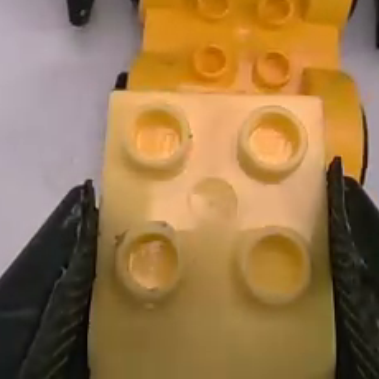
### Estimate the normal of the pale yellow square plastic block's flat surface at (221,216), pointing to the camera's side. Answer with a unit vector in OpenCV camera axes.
x=-0.03, y=-0.14, z=-0.99

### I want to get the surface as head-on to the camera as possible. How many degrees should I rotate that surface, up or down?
Turn it 6° down

